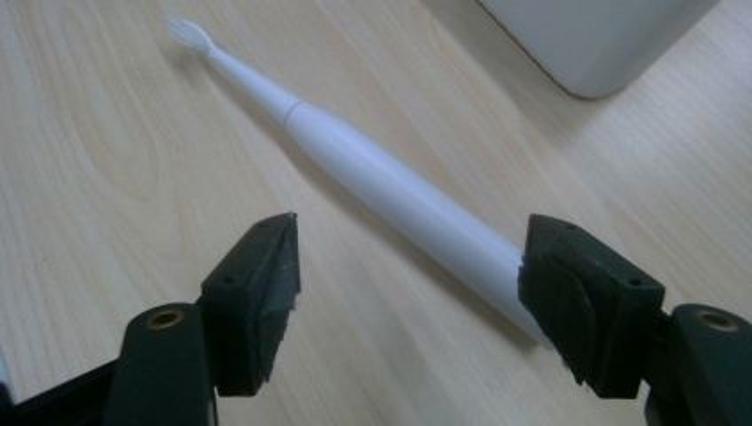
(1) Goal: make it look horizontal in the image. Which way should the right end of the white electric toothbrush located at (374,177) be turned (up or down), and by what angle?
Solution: Turn it up by 38°
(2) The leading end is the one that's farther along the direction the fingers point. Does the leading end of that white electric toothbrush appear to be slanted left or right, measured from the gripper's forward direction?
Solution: Left
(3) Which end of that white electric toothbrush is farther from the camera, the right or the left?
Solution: Left
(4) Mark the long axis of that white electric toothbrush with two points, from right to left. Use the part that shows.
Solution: (566,329) and (167,14)
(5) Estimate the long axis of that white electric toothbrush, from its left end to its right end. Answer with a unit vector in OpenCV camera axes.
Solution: [0.76, 0.62, -0.19]
